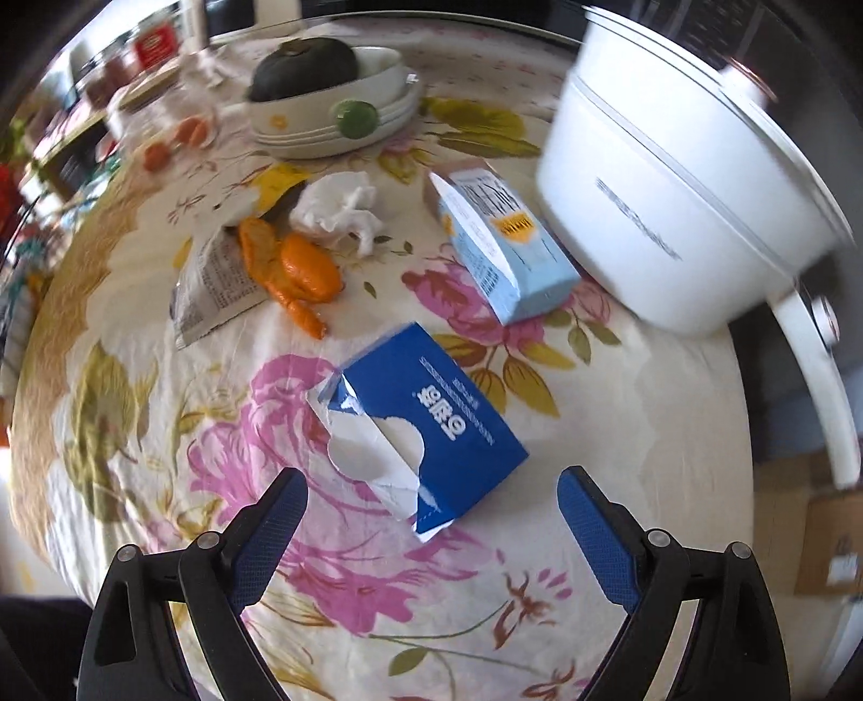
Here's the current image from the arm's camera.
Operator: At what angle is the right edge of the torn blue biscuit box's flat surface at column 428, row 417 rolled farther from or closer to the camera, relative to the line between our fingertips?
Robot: farther by 5 degrees
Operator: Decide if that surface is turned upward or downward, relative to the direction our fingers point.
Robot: up
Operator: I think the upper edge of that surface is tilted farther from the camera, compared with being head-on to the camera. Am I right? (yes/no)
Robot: yes
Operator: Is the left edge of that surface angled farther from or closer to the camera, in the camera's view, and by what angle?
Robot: closer by 4 degrees
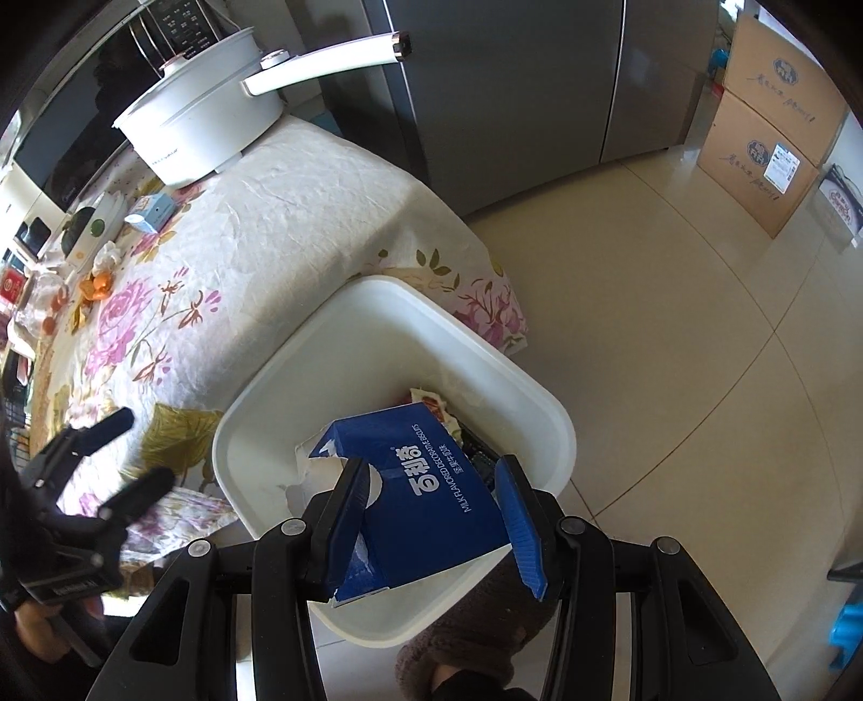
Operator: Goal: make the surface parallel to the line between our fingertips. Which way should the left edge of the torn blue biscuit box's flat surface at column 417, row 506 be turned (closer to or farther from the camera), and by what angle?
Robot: turn it farther from the camera by 4 degrees
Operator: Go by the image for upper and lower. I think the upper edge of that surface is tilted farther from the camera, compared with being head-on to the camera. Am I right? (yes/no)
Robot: yes
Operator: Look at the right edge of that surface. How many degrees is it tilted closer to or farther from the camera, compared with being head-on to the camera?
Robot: farther by 2 degrees
